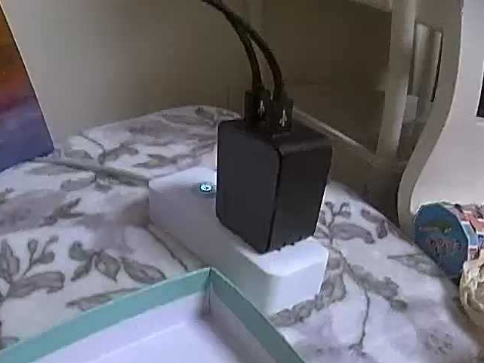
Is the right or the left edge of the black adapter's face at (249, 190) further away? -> The left edge
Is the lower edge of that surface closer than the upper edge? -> No
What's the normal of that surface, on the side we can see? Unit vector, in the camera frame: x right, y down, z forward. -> [-0.72, 0.28, -0.63]
